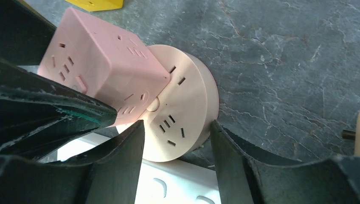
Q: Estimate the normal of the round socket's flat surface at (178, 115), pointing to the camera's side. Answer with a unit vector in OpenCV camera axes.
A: [-0.49, 0.00, -0.87]
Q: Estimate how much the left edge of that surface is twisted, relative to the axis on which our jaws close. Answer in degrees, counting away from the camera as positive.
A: 30
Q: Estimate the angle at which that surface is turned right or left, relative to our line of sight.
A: left by 30 degrees
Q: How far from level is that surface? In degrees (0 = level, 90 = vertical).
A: 0 degrees
